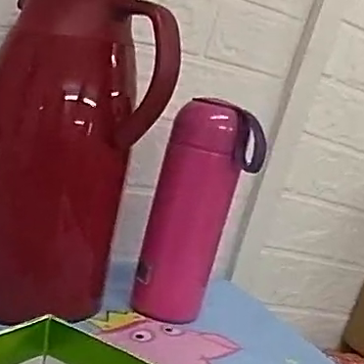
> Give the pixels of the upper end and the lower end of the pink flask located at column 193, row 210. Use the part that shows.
column 229, row 102 and column 159, row 320
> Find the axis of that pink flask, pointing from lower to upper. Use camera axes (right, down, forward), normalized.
(0.27, -0.95, -0.18)
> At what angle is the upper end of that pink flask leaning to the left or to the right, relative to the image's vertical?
Right by 18 degrees
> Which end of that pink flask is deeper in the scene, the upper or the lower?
Lower
